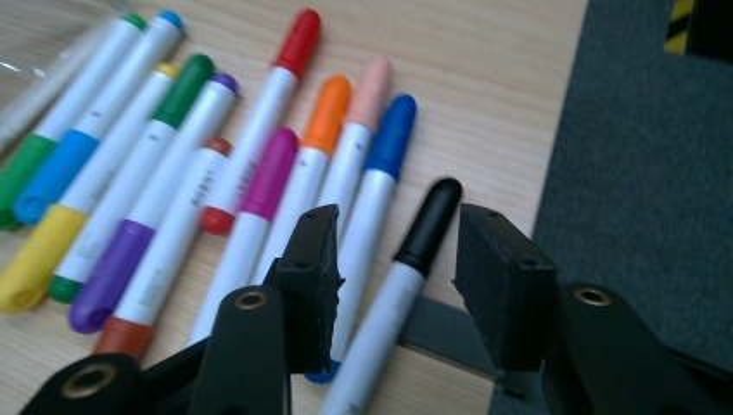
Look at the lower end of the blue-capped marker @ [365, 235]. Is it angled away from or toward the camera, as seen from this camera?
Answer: Toward the camera.
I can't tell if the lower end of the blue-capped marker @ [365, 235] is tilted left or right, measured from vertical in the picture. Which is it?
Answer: Left.
